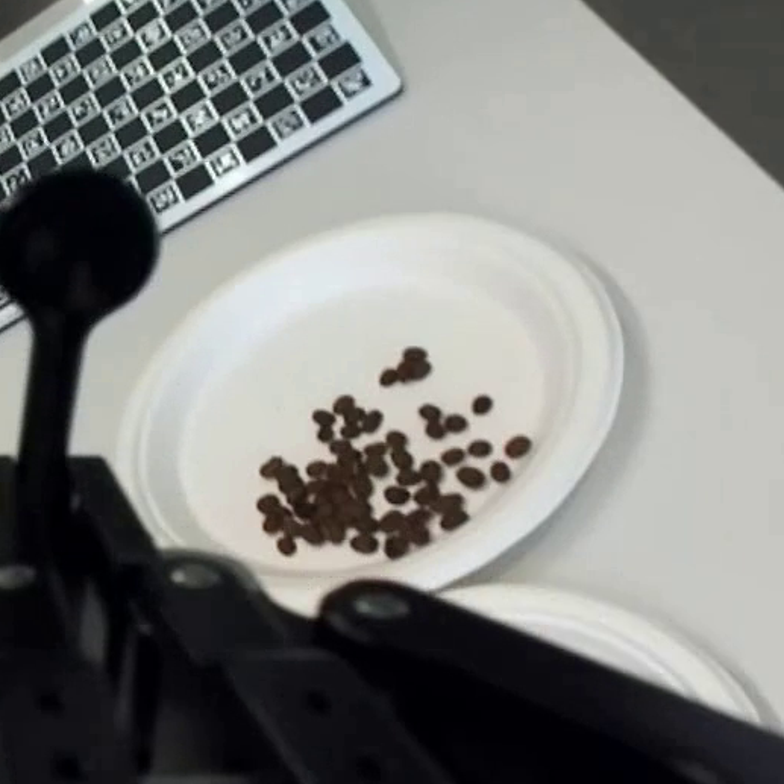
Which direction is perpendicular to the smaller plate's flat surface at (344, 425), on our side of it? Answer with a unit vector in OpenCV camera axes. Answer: (-0.32, -0.57, -0.76)
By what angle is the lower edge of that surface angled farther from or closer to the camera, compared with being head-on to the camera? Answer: closer by 36 degrees
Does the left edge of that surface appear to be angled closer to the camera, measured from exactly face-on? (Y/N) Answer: N
